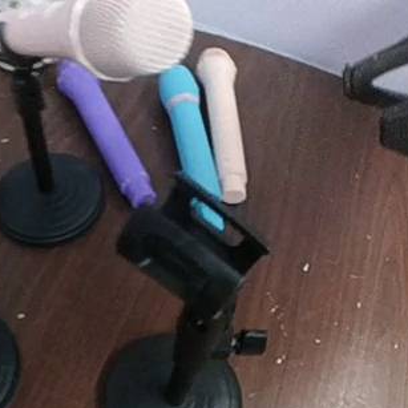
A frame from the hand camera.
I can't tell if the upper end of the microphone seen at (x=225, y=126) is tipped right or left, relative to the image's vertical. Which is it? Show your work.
Ends: upper (x=211, y=48); lower (x=236, y=204)
Result: left
